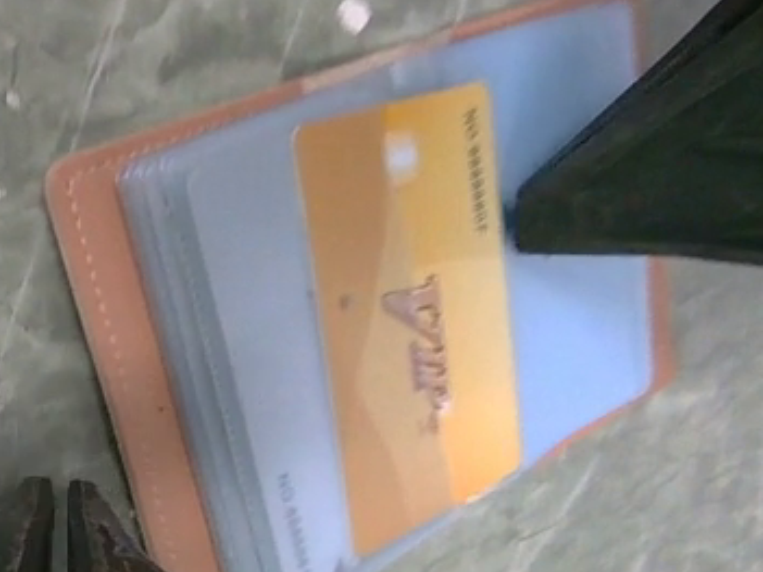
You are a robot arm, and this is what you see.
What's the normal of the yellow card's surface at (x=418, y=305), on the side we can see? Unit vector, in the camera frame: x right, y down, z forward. [0.75, 0.03, -0.66]
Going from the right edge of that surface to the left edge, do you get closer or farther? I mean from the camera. closer
